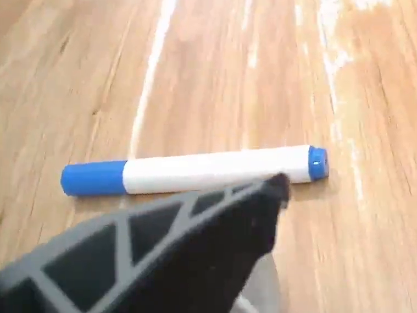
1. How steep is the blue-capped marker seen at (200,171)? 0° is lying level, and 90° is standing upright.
1°.
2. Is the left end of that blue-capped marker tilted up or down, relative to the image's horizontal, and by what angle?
6° down.
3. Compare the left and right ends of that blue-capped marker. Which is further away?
Left.
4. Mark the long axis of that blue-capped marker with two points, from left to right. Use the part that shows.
(61,183) and (327,156)
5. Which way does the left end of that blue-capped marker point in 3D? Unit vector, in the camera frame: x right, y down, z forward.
[-0.93, 0.08, 0.35]
